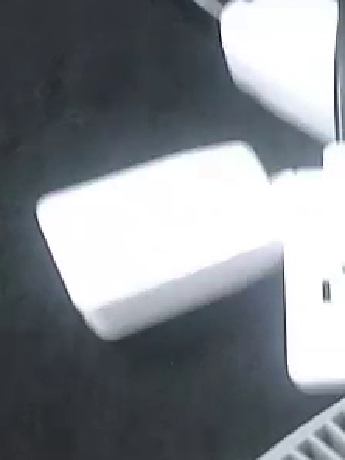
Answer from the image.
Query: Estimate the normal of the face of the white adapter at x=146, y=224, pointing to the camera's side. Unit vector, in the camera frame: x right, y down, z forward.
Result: (-0.19, -0.51, -0.84)
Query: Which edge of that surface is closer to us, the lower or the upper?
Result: The lower edge
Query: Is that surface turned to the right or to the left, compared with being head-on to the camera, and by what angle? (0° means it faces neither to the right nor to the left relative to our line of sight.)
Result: To the left by 14 degrees
